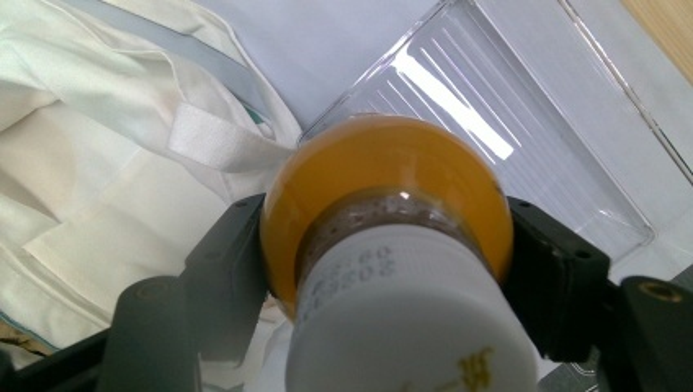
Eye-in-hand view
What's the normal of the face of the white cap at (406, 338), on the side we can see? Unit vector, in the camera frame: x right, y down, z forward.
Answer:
x=-0.05, y=0.13, z=-0.99
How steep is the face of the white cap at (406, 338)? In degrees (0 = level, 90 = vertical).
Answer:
7 deg
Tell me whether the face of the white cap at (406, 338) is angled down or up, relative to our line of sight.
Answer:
down
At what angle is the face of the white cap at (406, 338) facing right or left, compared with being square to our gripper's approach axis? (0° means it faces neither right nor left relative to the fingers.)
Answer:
3 deg left
